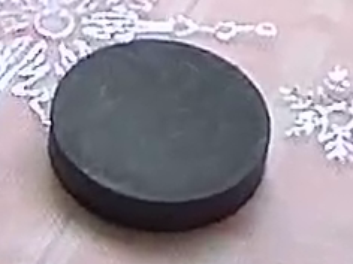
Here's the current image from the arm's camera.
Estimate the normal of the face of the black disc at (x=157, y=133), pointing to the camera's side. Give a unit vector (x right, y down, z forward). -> (0.04, -0.66, -0.75)
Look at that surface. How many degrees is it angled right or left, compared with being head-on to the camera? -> Right by 2 degrees
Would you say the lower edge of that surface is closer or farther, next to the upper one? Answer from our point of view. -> Closer
